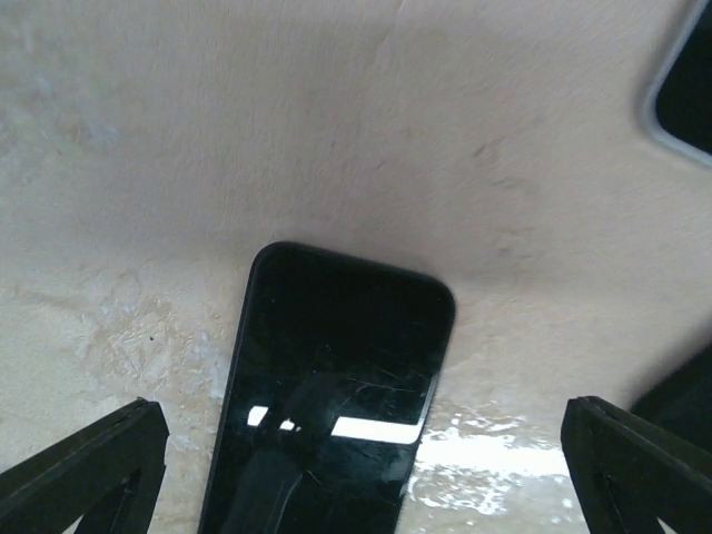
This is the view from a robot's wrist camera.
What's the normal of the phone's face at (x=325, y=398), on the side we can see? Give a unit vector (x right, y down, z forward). (-0.05, 0.14, -0.99)
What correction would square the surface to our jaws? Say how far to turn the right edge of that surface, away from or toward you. turn it away from me by 2 degrees
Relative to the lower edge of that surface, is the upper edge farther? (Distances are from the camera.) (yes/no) no
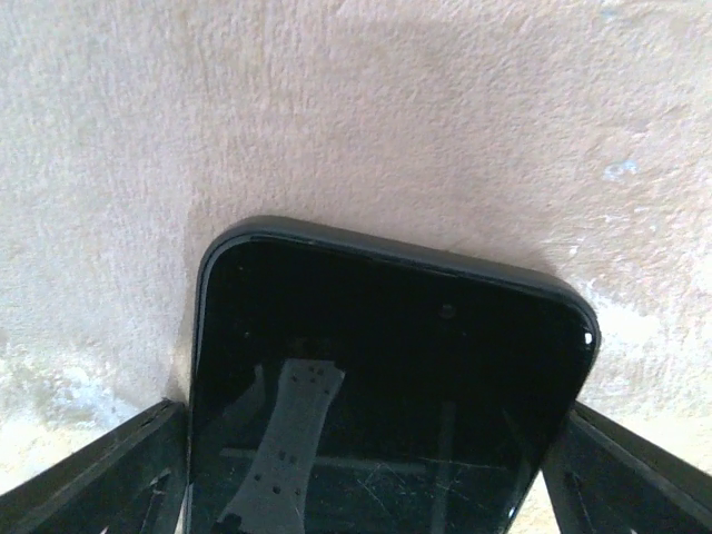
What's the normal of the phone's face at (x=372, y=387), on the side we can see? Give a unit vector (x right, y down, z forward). (-0.02, 0.38, -0.92)
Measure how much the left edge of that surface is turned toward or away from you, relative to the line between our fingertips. away by 1 degree
